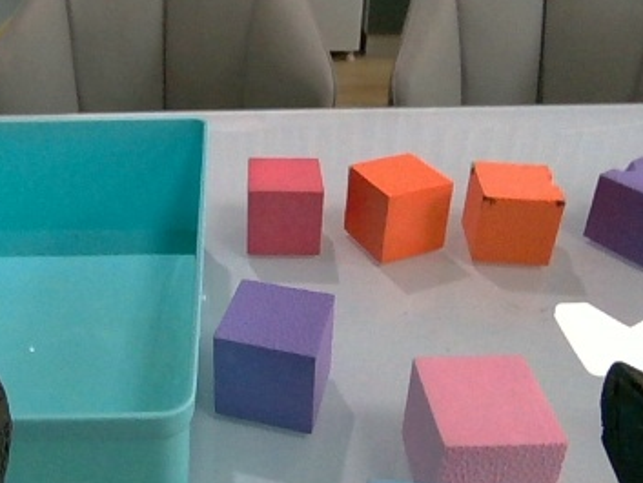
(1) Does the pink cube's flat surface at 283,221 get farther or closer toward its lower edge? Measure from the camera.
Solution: farther
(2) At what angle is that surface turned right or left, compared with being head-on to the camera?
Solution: 4° right
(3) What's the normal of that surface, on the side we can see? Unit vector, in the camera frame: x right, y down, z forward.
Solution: (0.11, 0.56, -0.82)
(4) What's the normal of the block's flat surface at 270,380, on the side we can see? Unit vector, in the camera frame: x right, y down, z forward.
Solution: (-0.15, 0.56, -0.82)
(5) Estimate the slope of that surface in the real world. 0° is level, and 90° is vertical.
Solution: 86°
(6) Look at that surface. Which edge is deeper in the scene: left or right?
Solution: left
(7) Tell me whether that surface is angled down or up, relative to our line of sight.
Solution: down
